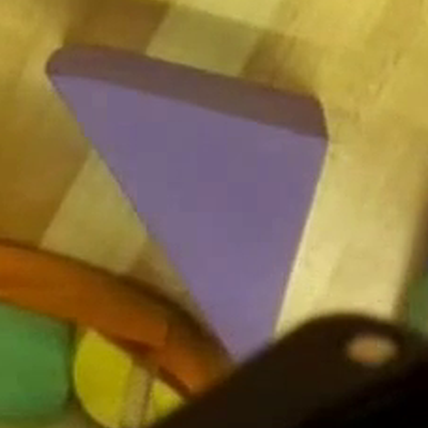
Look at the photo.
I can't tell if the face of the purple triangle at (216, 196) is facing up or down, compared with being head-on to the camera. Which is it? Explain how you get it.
Normal (right, down, forward): (-0.03, 0.35, -0.94)
Result: Down
